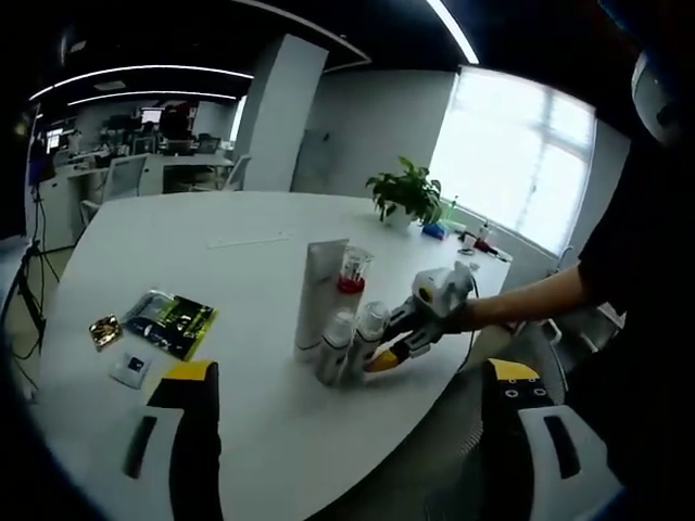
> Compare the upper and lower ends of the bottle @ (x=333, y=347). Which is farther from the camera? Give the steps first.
Ends: upper (x=345, y=310); lower (x=322, y=383)
Axis, lower to upper (right, down, forward): x=0.25, y=-0.90, z=-0.35
Result: the lower end
